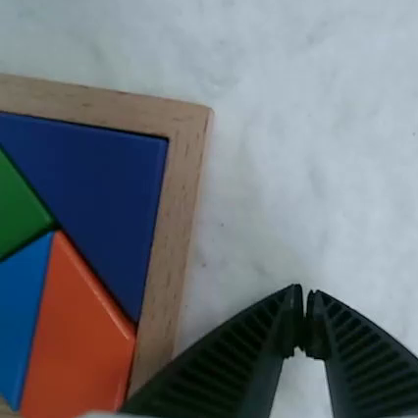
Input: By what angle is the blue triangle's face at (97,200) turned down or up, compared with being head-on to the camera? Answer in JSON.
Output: {"direction": "up", "degrees": 1}
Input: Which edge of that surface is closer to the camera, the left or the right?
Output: Right.
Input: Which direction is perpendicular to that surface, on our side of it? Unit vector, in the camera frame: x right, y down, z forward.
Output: [-0.16, 0.00, -0.99]
